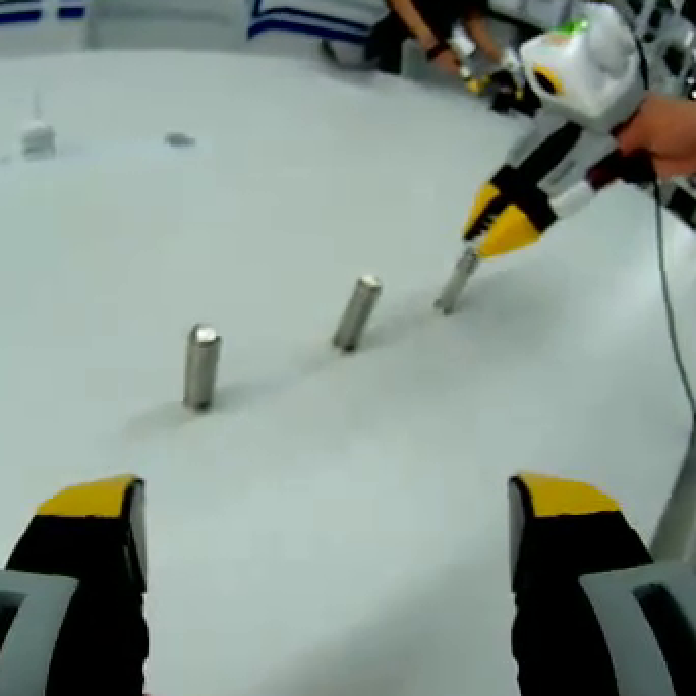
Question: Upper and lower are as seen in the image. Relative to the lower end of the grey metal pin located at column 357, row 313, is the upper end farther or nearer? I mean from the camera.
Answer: Nearer

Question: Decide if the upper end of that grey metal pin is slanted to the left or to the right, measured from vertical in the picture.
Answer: To the right

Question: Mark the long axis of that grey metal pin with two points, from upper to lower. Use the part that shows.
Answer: column 373, row 276 and column 341, row 350

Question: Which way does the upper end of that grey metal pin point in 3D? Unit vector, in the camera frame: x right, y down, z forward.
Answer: (0.30, -0.67, -0.68)

